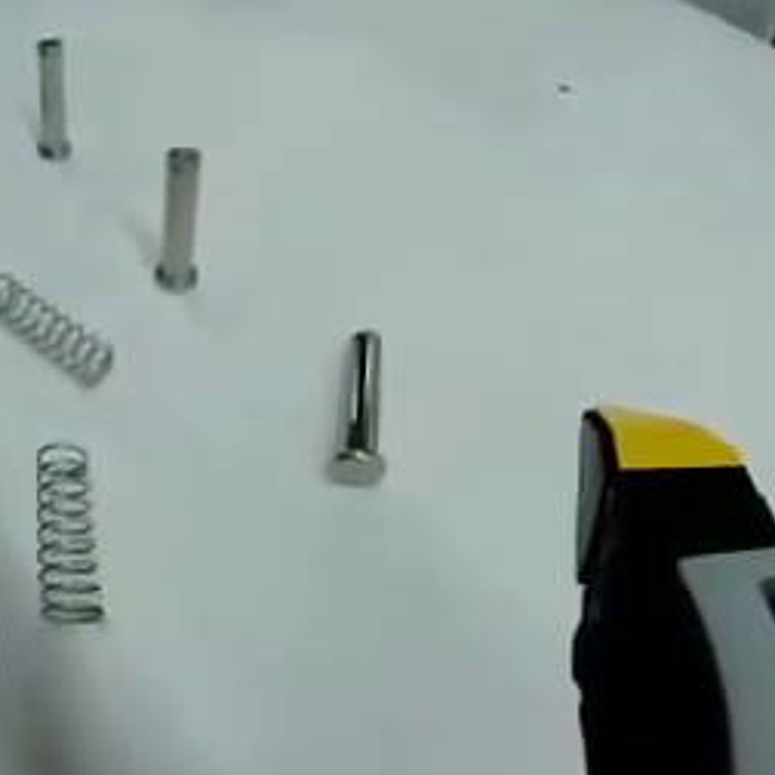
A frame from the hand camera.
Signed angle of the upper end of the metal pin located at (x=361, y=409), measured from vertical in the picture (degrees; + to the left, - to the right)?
-3

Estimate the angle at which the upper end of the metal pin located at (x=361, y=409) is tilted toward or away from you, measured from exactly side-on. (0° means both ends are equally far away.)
42 degrees away.

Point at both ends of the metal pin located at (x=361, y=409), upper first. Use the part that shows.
(x=365, y=333) and (x=356, y=484)

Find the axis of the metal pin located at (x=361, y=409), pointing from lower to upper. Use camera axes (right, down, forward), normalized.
x=0.00, y=-0.72, z=0.69

